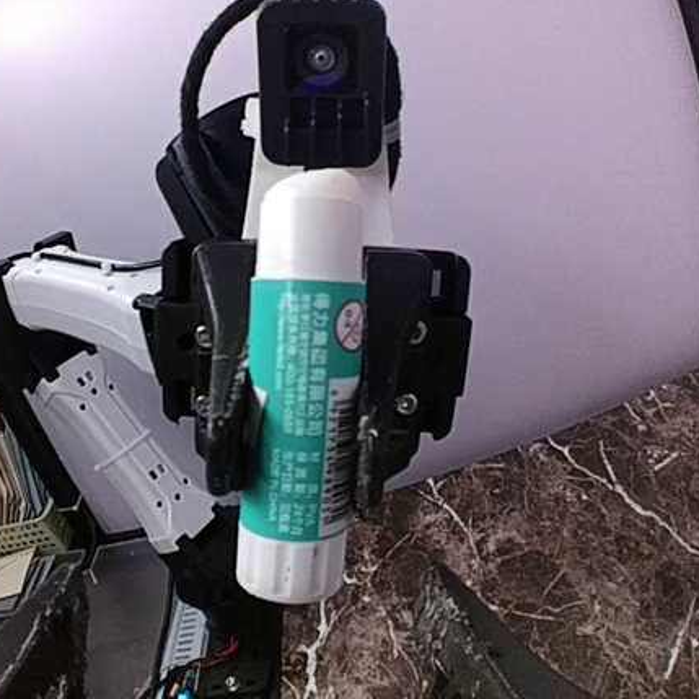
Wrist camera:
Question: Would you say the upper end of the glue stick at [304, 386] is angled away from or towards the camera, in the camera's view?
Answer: towards the camera

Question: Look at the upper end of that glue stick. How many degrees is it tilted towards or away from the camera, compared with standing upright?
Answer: 17 deg away from the camera

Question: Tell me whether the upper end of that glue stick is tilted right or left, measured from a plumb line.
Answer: right

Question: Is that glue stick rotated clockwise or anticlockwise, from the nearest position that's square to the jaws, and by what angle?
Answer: 1 deg clockwise

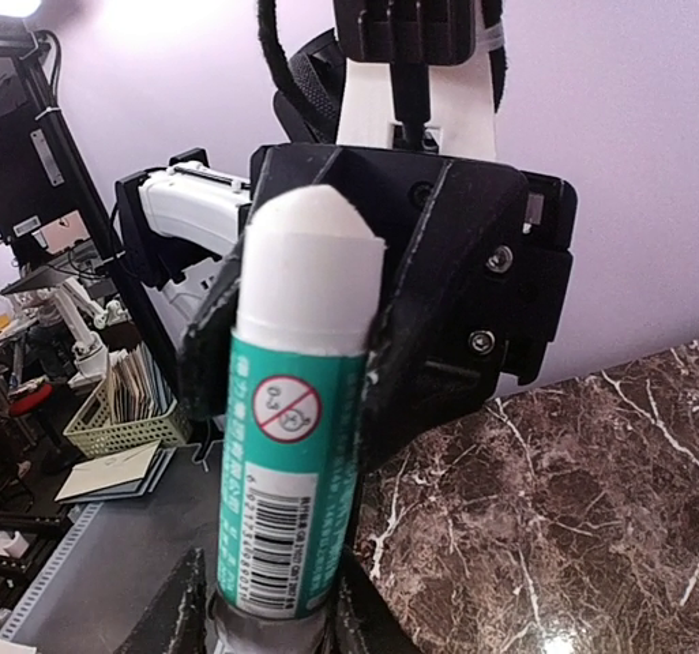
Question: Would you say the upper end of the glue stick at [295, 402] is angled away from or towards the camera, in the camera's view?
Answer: towards the camera

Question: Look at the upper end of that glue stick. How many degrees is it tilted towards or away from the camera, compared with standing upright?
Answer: 8 deg away from the camera

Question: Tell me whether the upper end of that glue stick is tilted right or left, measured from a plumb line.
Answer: right

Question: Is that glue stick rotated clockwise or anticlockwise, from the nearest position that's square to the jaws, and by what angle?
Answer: 5 deg clockwise

